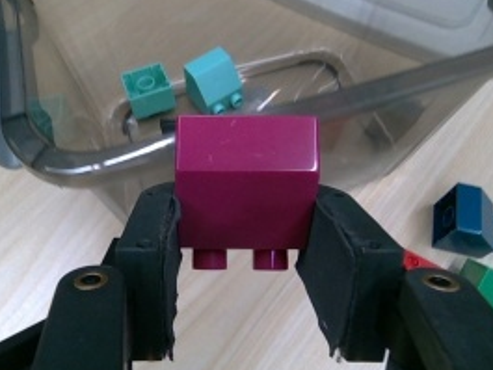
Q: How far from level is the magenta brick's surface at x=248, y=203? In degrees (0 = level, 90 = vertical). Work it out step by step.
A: Normal (right, down, forward): (0.06, 0.33, -0.94)
Up: (0.03, -0.46, -0.89)
Result: 47°
